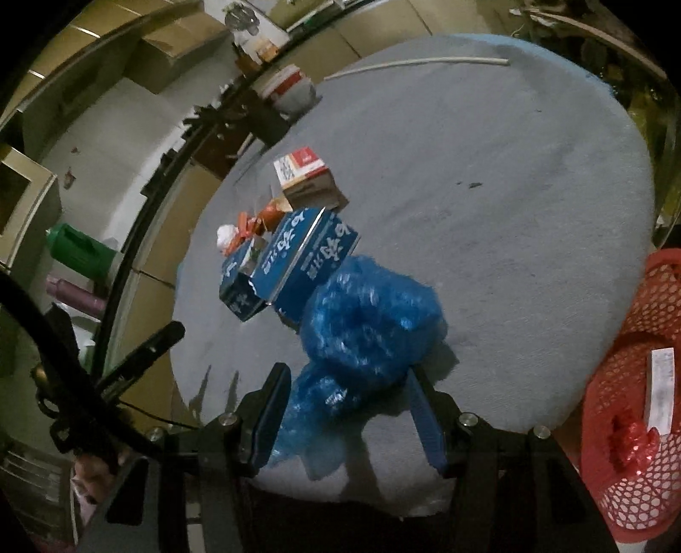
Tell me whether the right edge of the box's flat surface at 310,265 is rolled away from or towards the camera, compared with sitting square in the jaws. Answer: Away from the camera.
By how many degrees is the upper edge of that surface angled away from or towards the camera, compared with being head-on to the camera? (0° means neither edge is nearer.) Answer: 1 deg towards the camera.
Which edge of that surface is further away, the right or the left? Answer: The right edge.
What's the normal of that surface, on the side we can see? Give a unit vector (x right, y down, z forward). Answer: x=0.39, y=0.06, z=-0.92
